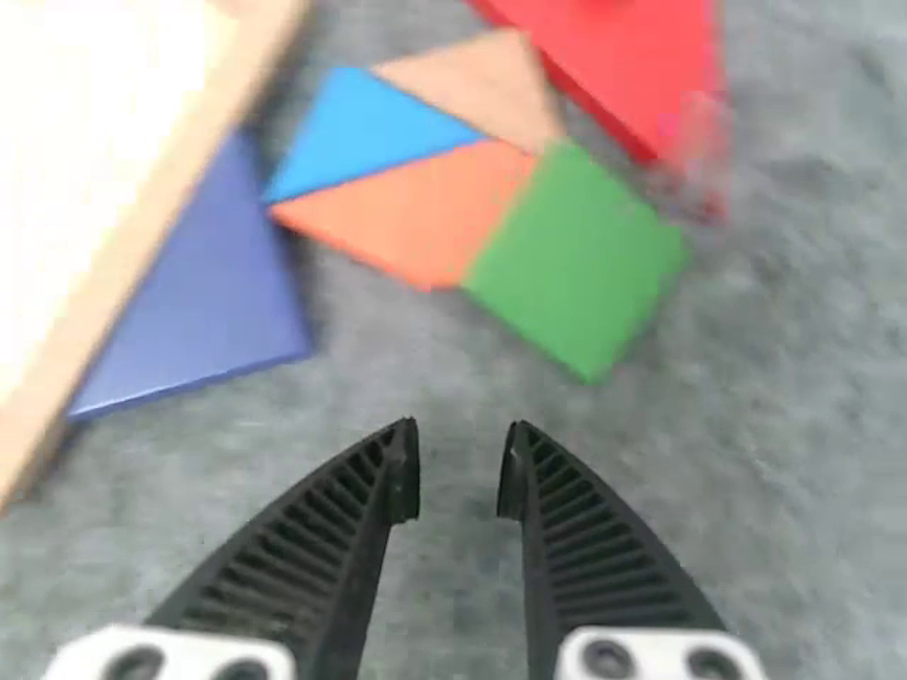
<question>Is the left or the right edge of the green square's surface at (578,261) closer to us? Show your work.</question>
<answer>Normal (right, down, forward): (0.17, 0.00, -0.99)
Result: left</answer>
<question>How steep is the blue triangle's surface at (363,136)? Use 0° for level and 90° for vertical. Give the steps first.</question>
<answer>Normal (right, down, forward): (0.12, -0.13, -0.98)
Up: (0.08, -0.08, -0.99)
Result: 4°</answer>
